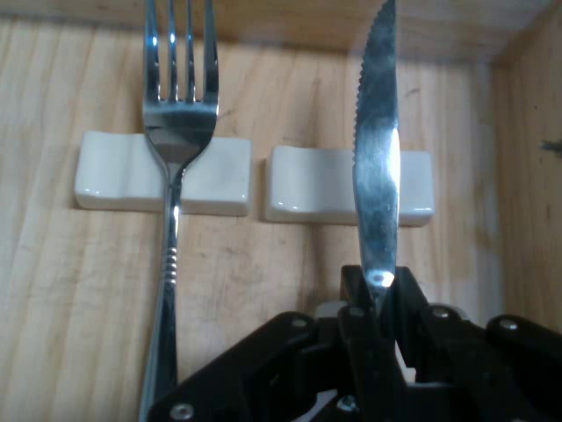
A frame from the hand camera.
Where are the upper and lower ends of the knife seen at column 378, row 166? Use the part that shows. column 380, row 0 and column 377, row 322
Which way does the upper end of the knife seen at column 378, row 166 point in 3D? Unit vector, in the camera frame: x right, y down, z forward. [0.02, -1.00, 0.06]
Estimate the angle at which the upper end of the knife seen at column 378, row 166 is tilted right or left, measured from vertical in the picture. 0°.
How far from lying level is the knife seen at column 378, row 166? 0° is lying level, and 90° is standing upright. 16°.
